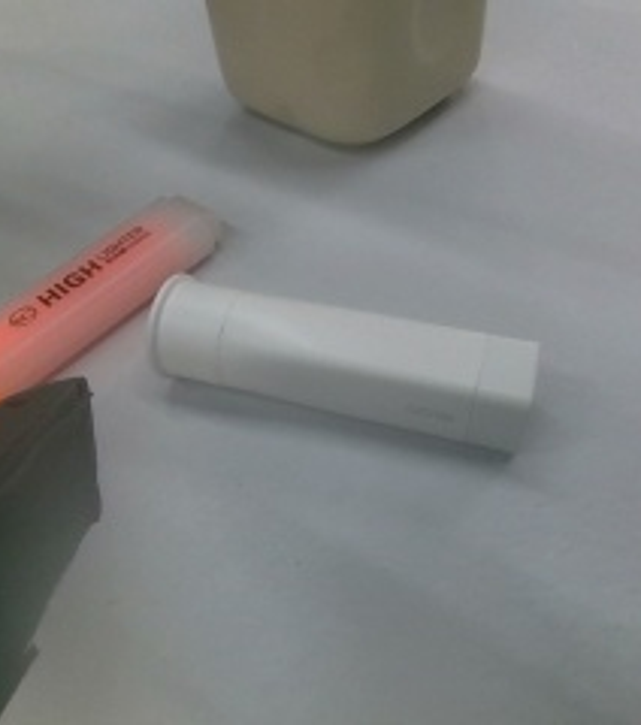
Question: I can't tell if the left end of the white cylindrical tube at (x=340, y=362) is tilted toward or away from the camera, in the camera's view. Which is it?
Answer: away from the camera

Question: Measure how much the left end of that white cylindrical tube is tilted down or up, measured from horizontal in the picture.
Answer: 13° up

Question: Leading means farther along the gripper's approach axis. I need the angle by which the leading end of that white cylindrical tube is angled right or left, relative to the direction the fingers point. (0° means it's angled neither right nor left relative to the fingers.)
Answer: 74° left

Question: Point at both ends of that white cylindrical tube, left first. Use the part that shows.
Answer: (x=150, y=320) and (x=532, y=406)

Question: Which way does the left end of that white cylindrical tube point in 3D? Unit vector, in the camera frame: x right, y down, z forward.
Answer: (-0.95, -0.22, 0.21)

